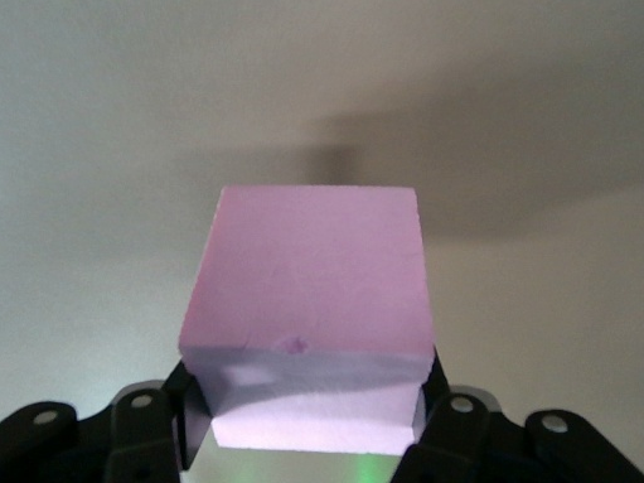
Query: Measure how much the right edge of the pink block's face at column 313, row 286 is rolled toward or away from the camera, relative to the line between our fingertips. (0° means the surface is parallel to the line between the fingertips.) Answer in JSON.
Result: {"direction": "away", "degrees": 1}
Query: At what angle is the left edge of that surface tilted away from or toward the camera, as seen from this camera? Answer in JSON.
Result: {"direction": "away", "degrees": 3}
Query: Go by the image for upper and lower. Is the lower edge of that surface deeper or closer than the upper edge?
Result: closer
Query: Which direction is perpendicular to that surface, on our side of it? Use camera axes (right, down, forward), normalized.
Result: [-0.03, -0.63, -0.78]
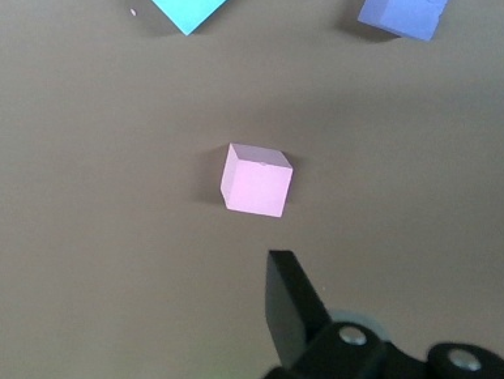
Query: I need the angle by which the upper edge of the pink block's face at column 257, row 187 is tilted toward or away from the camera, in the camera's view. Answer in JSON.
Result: {"direction": "toward", "degrees": 22}
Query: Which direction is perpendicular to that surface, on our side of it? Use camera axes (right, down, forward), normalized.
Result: [0.16, 0.38, -0.91]
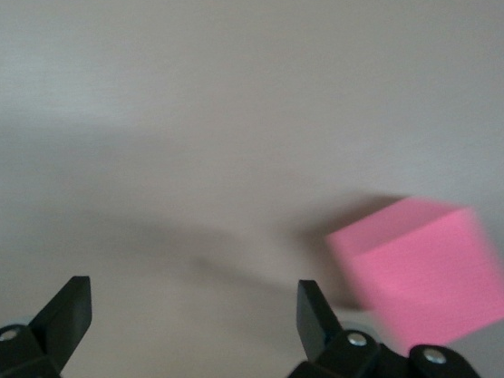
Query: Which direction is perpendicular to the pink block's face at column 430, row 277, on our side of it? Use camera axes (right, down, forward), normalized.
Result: [-0.01, 0.06, -1.00]
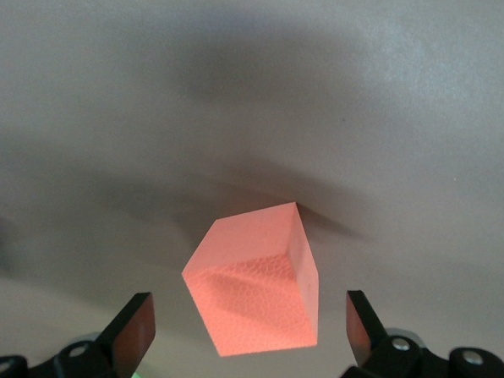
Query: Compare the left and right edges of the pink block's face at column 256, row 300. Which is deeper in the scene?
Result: the left edge
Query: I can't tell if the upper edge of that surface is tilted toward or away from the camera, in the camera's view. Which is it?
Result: toward
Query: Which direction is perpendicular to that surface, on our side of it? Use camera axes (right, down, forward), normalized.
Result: [-0.20, 0.37, -0.91]
